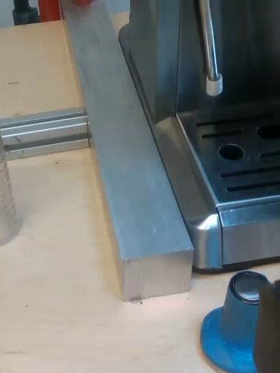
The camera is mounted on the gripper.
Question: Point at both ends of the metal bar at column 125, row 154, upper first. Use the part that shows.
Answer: column 83, row 3 and column 165, row 296

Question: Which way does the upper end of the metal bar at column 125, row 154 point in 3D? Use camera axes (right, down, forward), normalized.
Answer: (-0.20, -0.67, 0.71)

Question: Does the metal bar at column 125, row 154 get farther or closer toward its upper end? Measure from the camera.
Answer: farther

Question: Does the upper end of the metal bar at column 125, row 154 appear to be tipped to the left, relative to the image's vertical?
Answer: yes

